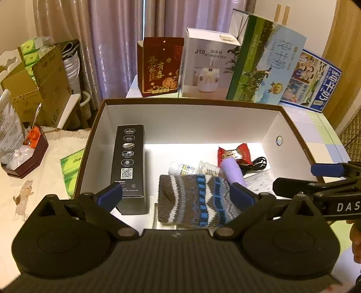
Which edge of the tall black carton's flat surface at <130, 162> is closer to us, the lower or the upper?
lower
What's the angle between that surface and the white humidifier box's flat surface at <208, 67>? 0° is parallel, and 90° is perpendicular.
90 degrees
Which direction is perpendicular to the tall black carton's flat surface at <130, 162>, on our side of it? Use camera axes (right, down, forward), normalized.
x=0.14, y=-0.62, z=-0.77
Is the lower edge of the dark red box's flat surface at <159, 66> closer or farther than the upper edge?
farther
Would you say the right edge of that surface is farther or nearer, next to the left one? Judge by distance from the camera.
farther
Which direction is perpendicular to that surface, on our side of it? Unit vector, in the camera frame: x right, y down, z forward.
x=0.32, y=0.73, z=-0.60
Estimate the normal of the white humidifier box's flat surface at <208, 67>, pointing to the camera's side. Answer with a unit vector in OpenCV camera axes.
x=0.05, y=0.78, z=-0.62
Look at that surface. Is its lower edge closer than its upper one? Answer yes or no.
no
